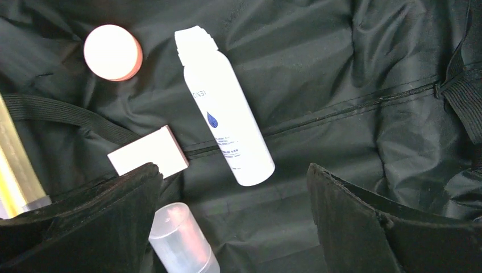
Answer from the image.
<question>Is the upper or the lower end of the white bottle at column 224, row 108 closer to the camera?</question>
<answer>Upper.</answer>
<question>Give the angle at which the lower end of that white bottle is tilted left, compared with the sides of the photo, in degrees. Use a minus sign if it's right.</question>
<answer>-26</answer>
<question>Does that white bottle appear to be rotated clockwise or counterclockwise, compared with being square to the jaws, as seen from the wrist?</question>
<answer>Counterclockwise.</answer>
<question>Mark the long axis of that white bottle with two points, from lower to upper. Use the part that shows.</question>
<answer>column 259, row 183 and column 184, row 27</answer>
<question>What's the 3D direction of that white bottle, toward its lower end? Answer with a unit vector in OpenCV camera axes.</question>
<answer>[0.41, 0.87, 0.28]</answer>
